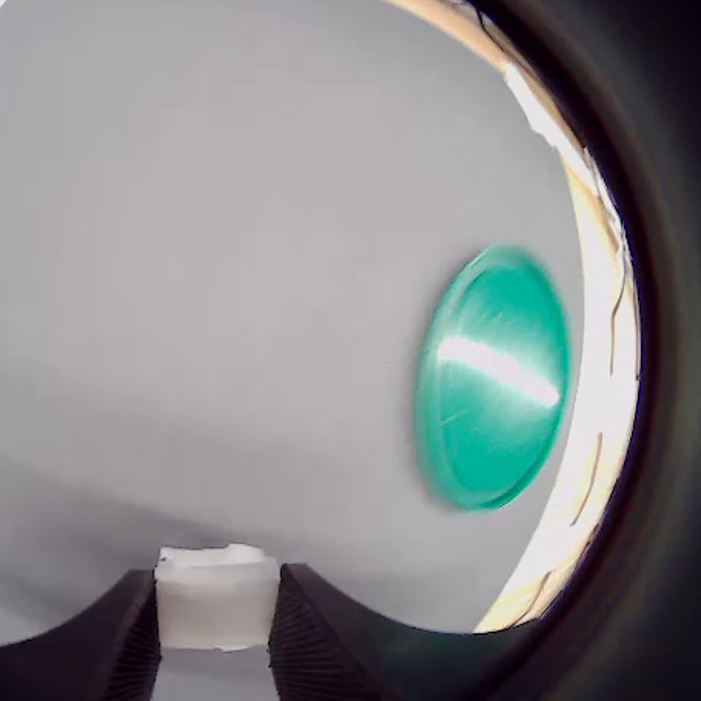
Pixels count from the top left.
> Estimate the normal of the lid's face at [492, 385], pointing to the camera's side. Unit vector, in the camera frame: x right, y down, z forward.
(0.31, 0.01, -0.95)
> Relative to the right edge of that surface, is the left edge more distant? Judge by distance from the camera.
Nope.
